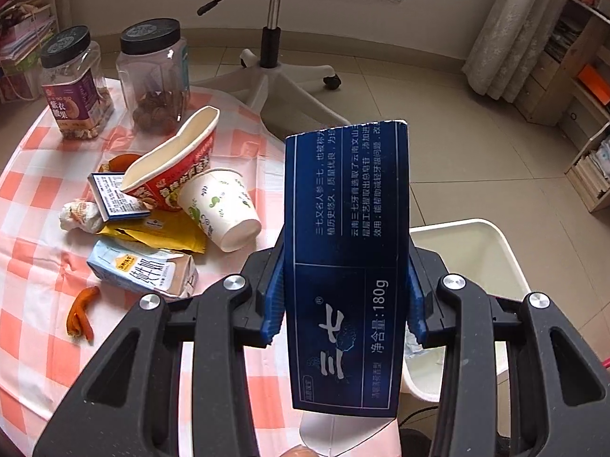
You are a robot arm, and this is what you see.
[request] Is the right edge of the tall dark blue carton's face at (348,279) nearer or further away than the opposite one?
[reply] nearer
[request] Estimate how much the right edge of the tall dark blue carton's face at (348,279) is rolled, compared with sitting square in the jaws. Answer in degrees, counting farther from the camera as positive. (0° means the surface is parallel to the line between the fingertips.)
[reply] -11
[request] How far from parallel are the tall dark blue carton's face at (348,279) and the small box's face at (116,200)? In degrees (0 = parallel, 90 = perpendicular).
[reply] 75°
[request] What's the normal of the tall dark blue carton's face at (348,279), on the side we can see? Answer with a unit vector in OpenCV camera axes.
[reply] x=-0.30, y=0.05, z=-0.95
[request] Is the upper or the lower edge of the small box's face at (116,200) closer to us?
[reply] lower
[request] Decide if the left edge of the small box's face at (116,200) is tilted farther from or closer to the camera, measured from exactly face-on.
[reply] closer
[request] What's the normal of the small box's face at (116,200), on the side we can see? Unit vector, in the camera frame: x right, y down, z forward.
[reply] x=0.40, y=-0.80, z=-0.44
